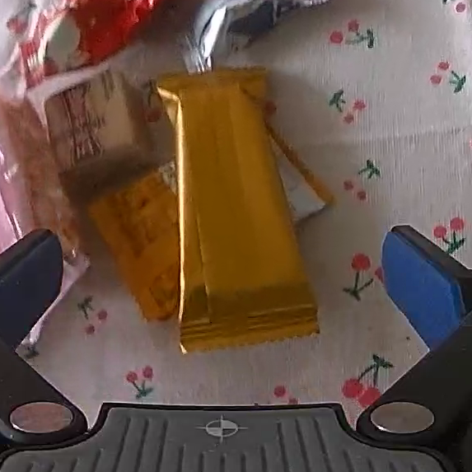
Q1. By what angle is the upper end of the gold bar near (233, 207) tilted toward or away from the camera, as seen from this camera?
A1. Away from the camera by 24 degrees.

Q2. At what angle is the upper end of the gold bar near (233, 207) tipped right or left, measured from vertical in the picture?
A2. Left by 7 degrees.

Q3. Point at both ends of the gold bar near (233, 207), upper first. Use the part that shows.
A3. (215, 68) and (251, 345)

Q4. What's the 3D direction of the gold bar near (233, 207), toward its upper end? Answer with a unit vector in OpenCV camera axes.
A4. x=-0.12, y=-0.93, z=0.35

